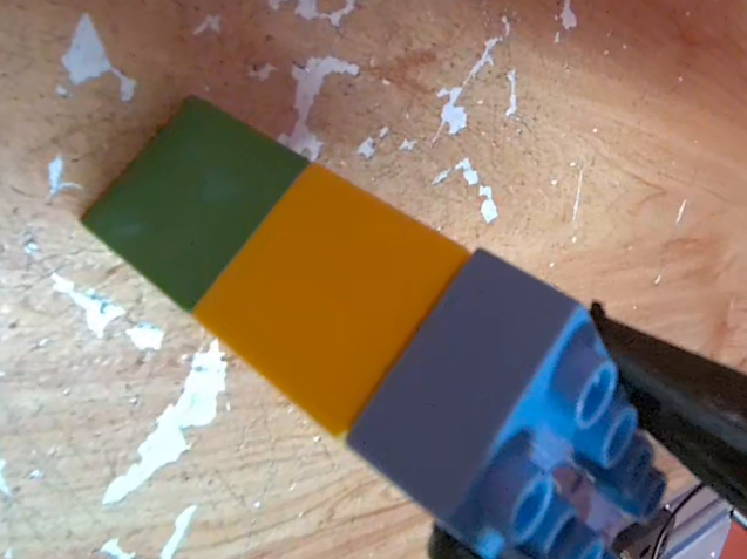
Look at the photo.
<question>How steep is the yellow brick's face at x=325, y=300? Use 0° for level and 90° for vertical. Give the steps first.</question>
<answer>Normal (right, down, forward): x=-0.39, y=-0.34, z=-0.86
Up: x=0.66, y=0.41, z=-0.63
Result: 82°</answer>
